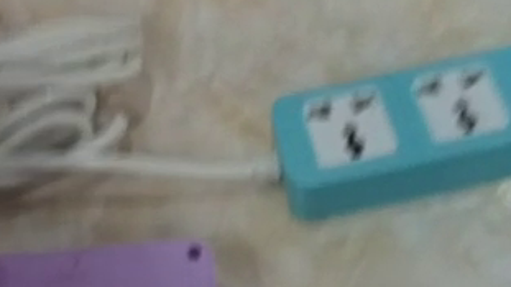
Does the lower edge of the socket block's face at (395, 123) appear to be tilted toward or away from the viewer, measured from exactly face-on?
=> toward
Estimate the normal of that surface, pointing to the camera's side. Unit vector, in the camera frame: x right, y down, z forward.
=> (-0.06, -0.56, -0.83)
